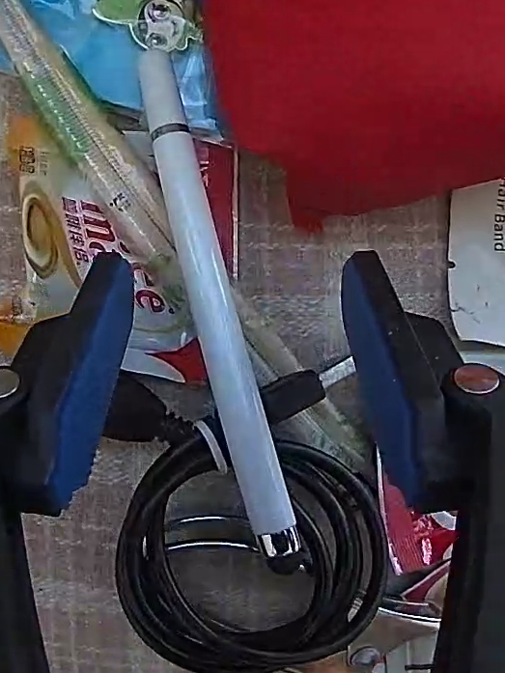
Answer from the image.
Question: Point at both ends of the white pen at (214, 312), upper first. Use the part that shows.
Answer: (149, 47) and (289, 571)

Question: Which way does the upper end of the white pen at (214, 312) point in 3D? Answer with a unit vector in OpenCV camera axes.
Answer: (-0.27, -0.96, 0.11)

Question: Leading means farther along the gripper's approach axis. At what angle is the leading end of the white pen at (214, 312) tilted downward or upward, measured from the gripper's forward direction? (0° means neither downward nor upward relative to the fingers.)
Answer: 46° up

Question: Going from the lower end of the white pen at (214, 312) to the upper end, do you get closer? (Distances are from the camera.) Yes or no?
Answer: no

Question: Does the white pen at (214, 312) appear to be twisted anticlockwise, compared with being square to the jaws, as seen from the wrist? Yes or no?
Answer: yes

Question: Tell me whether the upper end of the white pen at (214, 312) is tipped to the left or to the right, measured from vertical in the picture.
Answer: left

